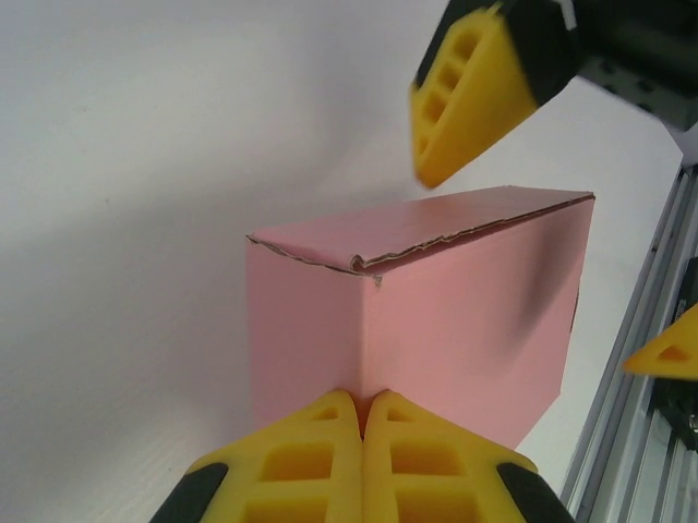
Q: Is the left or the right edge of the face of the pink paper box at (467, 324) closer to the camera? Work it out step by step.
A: Normal (right, down, forward): [0.70, 0.21, -0.68]
Result: The left edge.
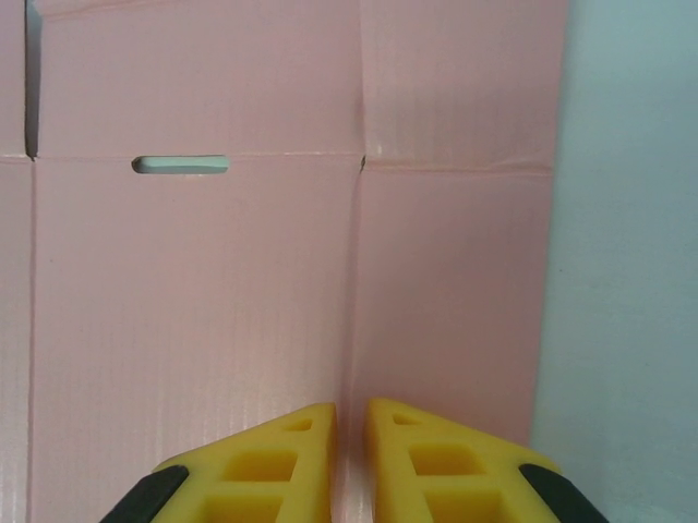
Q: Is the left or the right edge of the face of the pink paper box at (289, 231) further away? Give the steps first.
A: Normal (right, down, forward): [-0.32, 0.03, -0.95]
Result: The left edge.
